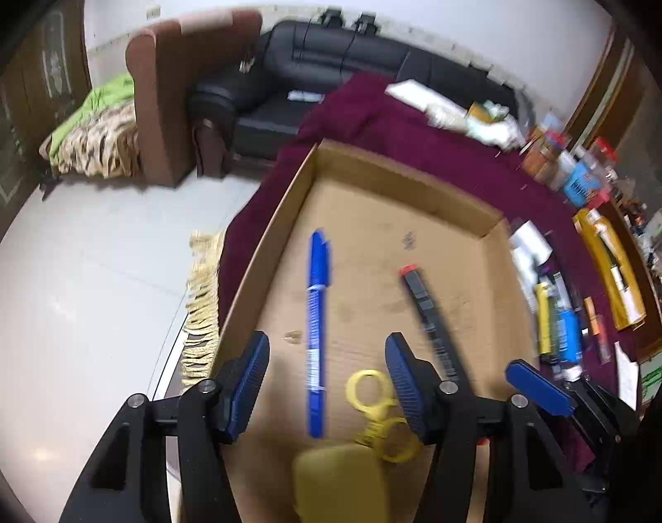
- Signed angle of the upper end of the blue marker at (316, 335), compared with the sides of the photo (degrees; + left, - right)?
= -1
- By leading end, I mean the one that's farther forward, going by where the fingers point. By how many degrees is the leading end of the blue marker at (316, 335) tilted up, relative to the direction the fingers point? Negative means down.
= 44
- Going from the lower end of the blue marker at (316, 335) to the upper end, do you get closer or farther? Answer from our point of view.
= Farther.
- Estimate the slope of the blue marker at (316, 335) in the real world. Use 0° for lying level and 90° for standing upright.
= 2°.
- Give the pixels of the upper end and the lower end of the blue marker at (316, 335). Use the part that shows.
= (319, 230) and (315, 438)
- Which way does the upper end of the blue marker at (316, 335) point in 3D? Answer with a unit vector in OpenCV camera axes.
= x=0.00, y=-0.84, z=0.55
